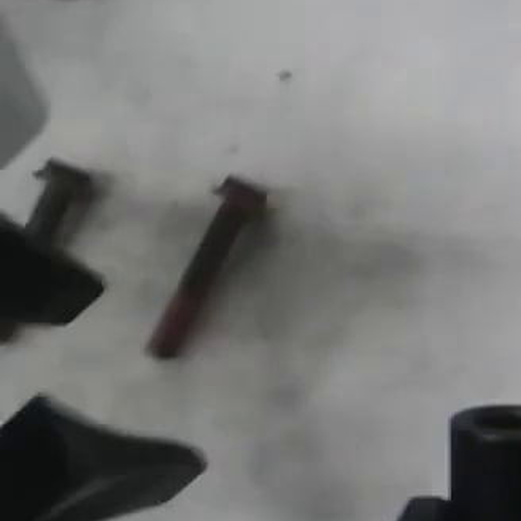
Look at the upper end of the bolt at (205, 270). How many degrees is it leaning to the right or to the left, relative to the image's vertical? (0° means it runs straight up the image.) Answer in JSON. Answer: {"direction": "right", "degrees": 27}
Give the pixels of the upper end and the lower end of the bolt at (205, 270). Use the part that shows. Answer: (250, 183) and (159, 358)
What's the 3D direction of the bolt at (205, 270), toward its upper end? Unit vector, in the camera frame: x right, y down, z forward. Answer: [0.44, -0.90, 0.02]
